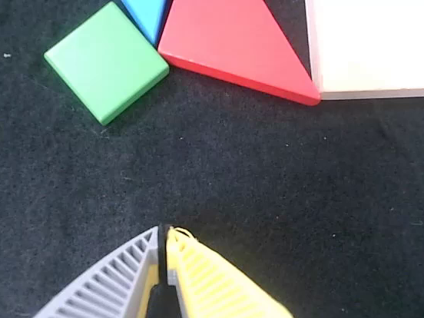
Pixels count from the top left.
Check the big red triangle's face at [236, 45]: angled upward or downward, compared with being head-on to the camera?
Up

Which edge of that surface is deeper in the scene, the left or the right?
Right

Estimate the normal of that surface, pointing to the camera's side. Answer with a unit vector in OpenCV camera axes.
x=0.08, y=-0.19, z=-0.98

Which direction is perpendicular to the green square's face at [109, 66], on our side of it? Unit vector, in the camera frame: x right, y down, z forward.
x=0.11, y=-0.15, z=-0.98

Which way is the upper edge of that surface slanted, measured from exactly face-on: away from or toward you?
Away

